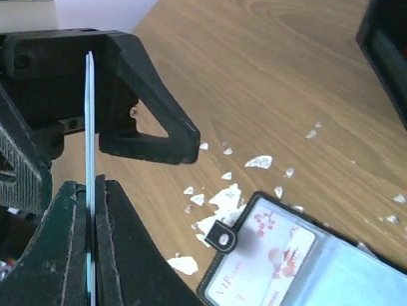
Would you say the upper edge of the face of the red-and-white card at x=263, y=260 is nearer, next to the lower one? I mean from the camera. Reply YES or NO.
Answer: NO
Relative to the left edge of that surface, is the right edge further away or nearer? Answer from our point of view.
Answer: nearer
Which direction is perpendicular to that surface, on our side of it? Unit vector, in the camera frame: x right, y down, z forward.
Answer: x=-0.58, y=-0.45, z=-0.68
